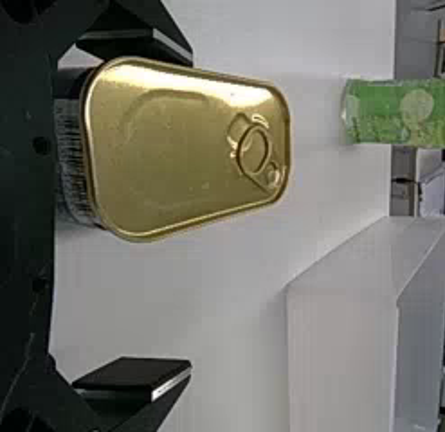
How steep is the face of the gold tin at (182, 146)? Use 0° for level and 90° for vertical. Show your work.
Normal (right, down, forward): x=0.75, y=0.10, z=-0.65
Up: x=0.76, y=0.08, z=-0.65
Result: 1 degree
